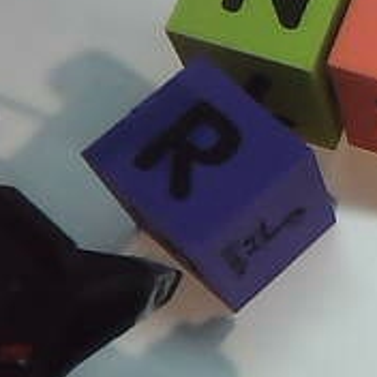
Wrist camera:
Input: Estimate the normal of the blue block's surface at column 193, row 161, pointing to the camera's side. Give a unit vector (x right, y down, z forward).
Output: x=-0.23, y=-0.44, z=-0.87
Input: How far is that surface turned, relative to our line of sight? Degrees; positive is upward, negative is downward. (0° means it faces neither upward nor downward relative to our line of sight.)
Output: 28
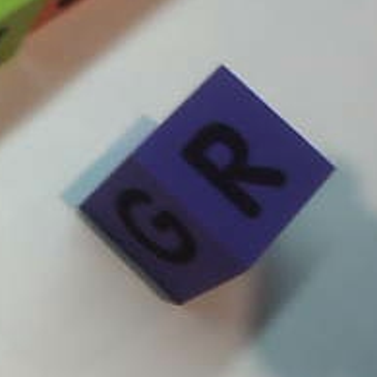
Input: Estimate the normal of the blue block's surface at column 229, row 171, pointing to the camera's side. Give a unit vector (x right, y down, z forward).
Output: x=0.42, y=-0.35, z=-0.83
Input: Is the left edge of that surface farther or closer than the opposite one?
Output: closer
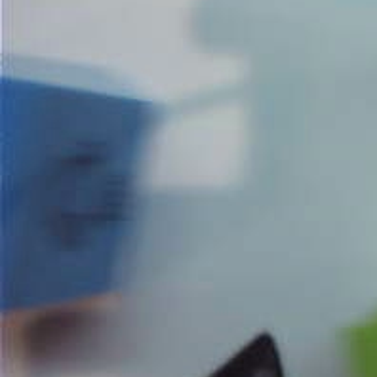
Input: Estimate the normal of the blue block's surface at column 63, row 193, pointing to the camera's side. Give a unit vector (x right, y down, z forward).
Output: x=0.79, y=0.03, z=-0.62
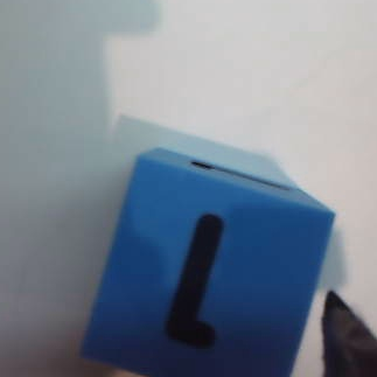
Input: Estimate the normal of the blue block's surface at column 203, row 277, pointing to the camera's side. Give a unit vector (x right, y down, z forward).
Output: x=-0.05, y=0.11, z=-0.99
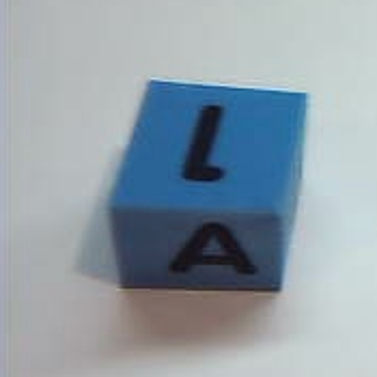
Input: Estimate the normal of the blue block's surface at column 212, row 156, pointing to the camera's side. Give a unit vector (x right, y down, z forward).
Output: x=-0.06, y=-0.56, z=-0.83
